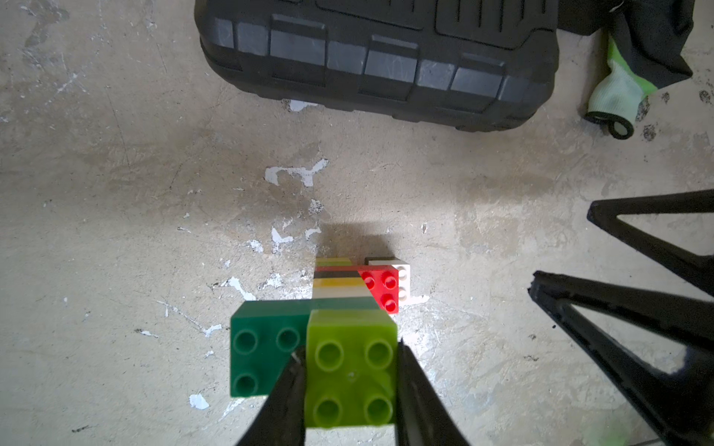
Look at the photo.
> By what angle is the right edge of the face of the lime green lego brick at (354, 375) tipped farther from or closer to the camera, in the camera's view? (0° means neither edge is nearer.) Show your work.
Normal (right, down, forward): (0.05, -0.10, -0.99)
Result: 3 degrees farther
